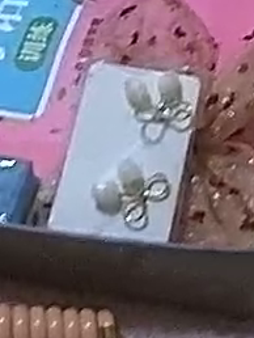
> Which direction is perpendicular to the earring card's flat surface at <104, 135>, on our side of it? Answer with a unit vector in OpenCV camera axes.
x=-0.10, y=-0.30, z=-0.95
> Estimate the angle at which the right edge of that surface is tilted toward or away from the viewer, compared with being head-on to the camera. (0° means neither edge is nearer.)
toward the viewer by 8°
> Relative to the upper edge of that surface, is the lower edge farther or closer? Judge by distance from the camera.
closer
